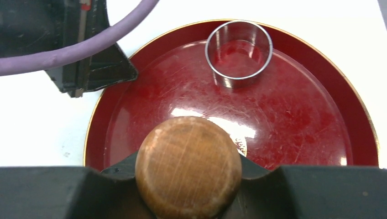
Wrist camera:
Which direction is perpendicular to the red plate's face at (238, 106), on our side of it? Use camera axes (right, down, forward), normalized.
x=-0.19, y=-0.21, z=-0.96
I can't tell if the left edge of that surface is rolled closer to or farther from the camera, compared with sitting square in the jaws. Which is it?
farther
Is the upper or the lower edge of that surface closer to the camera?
lower
